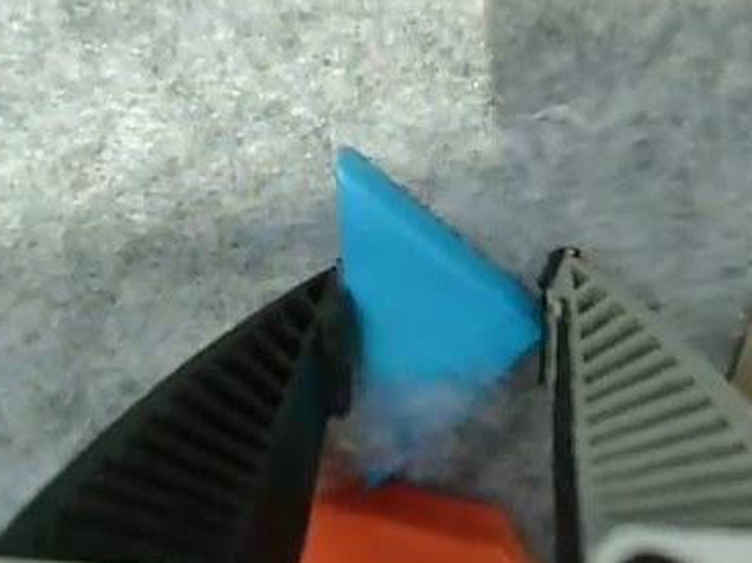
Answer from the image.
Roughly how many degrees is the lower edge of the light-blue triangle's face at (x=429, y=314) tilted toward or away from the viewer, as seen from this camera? away from the viewer by 36 degrees
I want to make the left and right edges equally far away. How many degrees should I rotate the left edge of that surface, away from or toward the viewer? turn it toward the viewer by 7 degrees
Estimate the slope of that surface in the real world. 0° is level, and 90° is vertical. 7 degrees
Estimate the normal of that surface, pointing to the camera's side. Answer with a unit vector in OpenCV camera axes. (-0.15, 0.55, -0.82)
